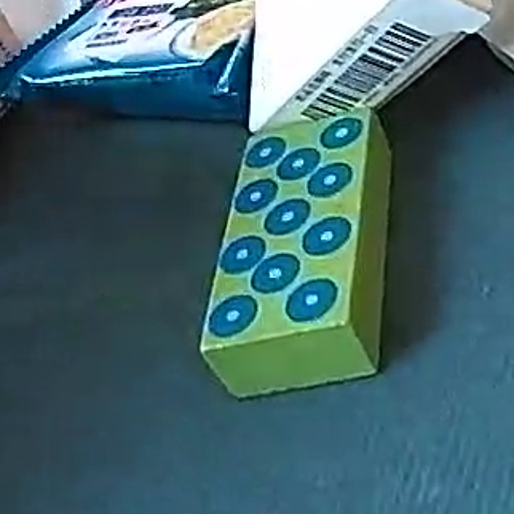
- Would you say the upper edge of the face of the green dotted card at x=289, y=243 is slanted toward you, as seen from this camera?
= no
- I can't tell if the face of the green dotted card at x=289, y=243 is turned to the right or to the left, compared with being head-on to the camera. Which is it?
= left
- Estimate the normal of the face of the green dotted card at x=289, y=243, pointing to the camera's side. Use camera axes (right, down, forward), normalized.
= [-0.40, -0.68, -0.62]
